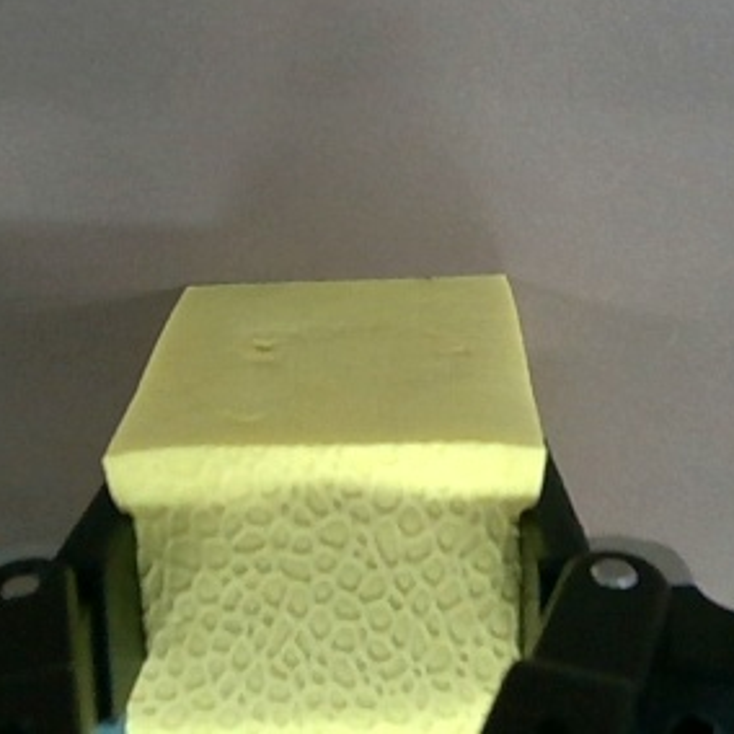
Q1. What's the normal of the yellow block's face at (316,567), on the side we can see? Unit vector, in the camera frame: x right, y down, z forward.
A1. x=-0.05, y=0.31, z=-0.95

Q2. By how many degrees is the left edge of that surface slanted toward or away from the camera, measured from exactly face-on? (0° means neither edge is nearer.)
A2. away by 6 degrees

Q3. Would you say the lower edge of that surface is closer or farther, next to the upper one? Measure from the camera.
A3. farther

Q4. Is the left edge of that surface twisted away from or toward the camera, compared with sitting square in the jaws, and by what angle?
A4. away by 1 degree

